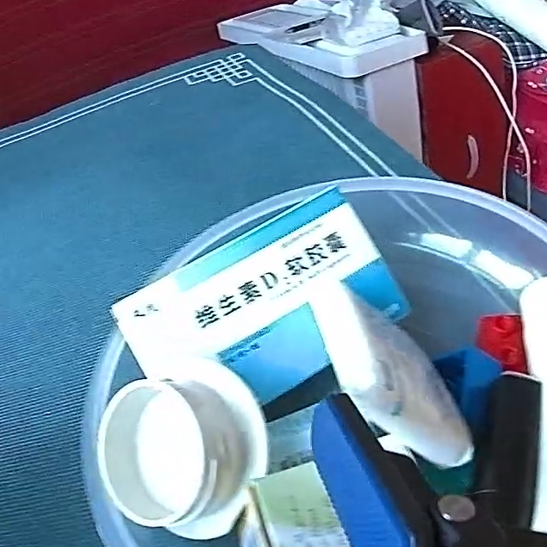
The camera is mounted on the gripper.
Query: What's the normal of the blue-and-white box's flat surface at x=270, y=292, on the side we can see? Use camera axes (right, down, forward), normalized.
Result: x=0.24, y=-0.20, z=-0.95
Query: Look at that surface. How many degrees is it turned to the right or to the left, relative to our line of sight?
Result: Right by 14 degrees.
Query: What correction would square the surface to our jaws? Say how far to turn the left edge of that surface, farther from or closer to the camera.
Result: Turn it farther from the camera by 1 degree.
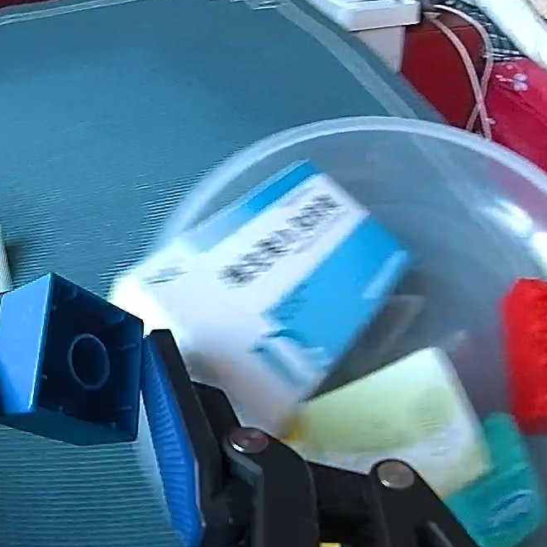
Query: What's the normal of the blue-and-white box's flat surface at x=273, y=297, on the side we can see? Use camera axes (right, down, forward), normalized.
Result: x=0.41, y=-0.58, z=-0.70
